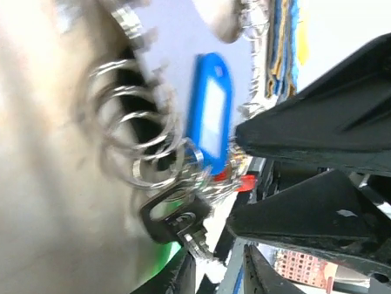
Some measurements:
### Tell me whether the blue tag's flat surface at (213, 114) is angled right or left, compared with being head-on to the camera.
Right

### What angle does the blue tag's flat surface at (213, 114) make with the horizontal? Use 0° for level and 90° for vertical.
18 deg

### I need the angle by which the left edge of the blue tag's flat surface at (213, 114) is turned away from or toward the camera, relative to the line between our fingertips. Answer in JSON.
{"direction": "toward", "degrees": 62}

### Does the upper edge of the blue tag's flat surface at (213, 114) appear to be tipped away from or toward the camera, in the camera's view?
Away

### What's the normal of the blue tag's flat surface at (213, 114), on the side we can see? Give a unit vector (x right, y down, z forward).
[0.84, -0.13, -0.52]

